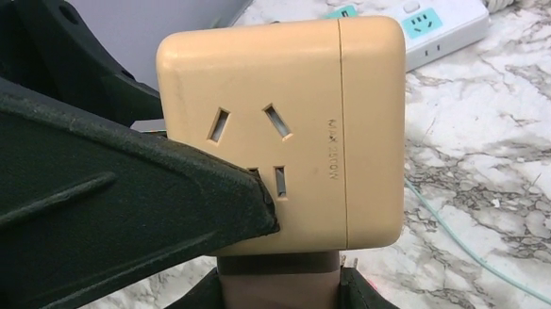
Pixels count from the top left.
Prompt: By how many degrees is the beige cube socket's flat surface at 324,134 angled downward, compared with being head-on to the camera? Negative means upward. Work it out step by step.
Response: Normal (right, down, forward): [-0.09, 0.09, -0.99]
Result: 2

